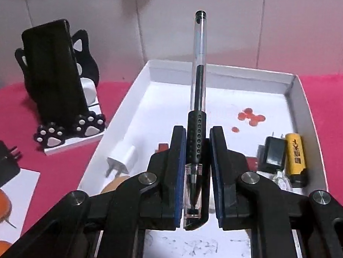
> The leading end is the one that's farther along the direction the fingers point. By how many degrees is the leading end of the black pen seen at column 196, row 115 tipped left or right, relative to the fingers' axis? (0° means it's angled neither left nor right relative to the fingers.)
right by 3 degrees
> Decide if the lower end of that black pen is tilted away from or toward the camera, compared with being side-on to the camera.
toward the camera
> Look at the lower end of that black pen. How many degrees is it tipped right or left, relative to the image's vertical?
left by 2 degrees
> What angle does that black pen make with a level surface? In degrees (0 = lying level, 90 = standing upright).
14 degrees
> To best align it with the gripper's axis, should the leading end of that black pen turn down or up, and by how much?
turn it down by 36 degrees
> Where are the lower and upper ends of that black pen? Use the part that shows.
column 192, row 218 and column 200, row 11
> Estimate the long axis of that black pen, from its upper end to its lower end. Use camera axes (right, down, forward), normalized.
x=-0.09, y=0.89, z=-0.44
